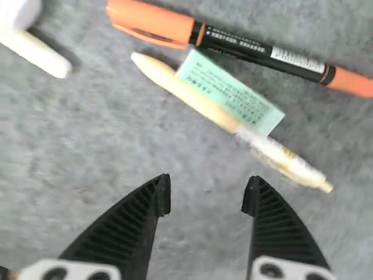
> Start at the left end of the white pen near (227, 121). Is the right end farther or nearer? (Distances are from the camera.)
farther
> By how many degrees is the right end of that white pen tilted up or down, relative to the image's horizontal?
down by 35°
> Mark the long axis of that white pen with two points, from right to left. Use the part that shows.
(328, 193) and (131, 54)
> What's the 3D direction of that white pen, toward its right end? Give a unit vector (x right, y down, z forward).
(0.82, 0.53, 0.22)
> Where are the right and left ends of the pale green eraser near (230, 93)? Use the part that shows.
(276, 125) and (183, 61)
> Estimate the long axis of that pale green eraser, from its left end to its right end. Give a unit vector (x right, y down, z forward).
(0.83, 0.51, 0.21)
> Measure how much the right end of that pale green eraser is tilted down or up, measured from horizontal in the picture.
down by 35°
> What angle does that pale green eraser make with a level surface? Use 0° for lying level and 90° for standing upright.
1°
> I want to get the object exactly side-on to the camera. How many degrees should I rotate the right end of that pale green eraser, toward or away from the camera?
turn it toward the camera by 15°
